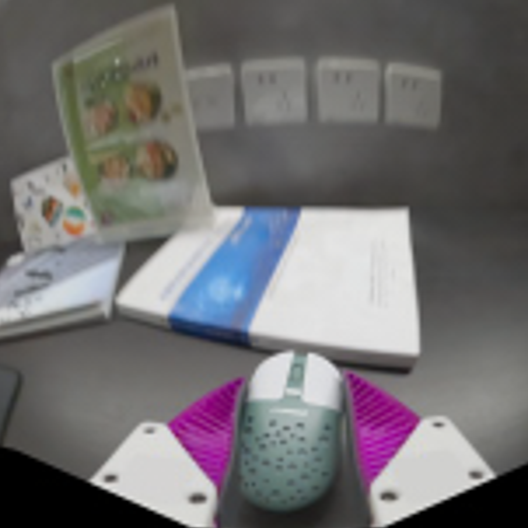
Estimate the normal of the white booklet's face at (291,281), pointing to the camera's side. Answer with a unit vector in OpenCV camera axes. x=-0.10, y=-0.80, z=-0.59
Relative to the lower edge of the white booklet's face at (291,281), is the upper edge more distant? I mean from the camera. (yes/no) Yes.
